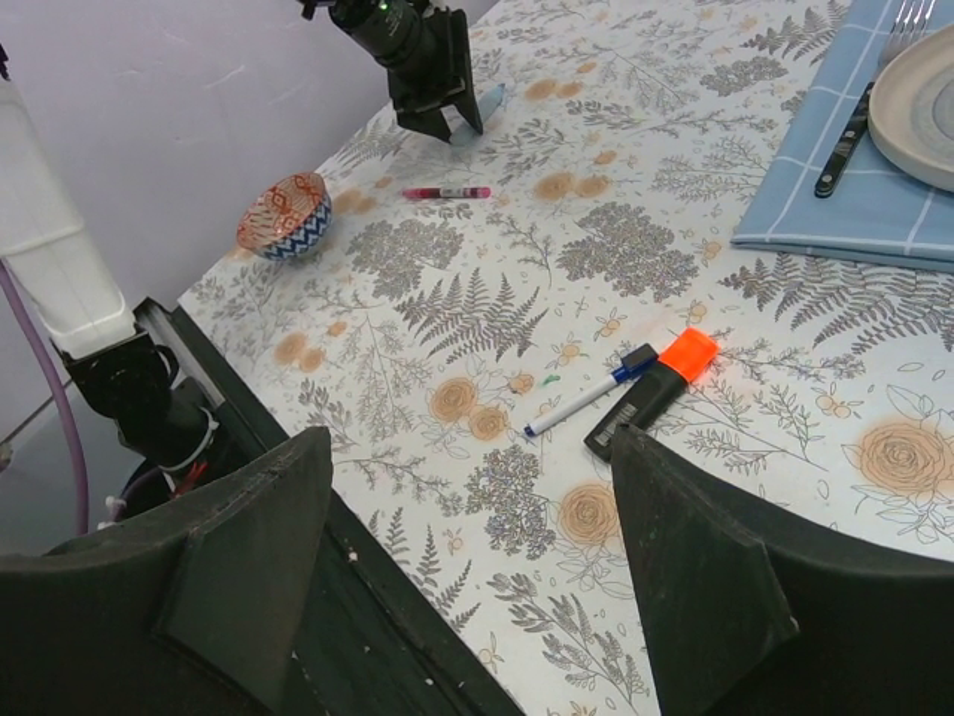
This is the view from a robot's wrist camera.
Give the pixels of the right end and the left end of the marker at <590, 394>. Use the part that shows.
<656, 352> and <526, 435>

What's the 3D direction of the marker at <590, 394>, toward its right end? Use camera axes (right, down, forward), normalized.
[0.83, -0.55, -0.09]

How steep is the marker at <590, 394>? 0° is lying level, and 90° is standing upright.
2 degrees

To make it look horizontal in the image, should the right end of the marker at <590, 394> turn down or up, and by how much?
turn it down by 32 degrees

